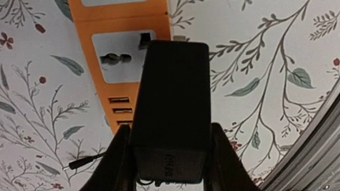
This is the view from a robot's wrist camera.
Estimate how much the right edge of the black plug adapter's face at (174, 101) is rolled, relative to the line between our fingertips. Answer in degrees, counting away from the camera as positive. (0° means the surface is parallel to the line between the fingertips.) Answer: 0
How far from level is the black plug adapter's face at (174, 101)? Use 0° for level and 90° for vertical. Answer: 78 degrees
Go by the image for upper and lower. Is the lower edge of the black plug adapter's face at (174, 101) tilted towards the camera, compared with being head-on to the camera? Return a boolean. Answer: True
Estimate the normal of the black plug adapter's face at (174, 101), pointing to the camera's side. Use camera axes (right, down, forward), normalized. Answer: x=0.01, y=-0.55, z=-0.83
